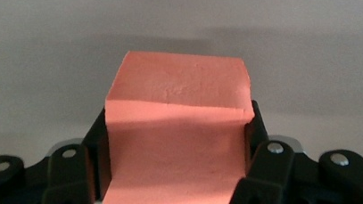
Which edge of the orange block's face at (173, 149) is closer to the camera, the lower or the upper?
upper
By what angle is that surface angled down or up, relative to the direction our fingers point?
4 deg down
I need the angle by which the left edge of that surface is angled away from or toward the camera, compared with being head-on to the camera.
4 deg away
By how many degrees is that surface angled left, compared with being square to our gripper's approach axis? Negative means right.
-1
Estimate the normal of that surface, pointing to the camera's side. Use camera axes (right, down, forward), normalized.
(-0.03, 0.48, -0.88)
